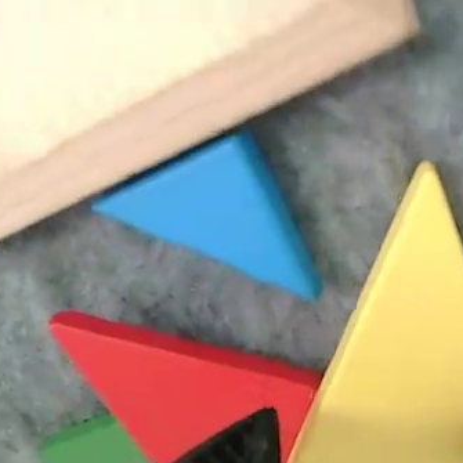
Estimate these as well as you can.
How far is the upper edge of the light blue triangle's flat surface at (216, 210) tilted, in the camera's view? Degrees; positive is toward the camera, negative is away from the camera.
22

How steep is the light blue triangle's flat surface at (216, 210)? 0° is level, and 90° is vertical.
2 degrees

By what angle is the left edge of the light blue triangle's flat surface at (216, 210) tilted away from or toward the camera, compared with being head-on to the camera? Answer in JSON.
{"direction": "away", "degrees": 22}

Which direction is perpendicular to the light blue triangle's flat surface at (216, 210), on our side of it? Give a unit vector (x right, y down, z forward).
x=-0.32, y=0.38, z=-0.87

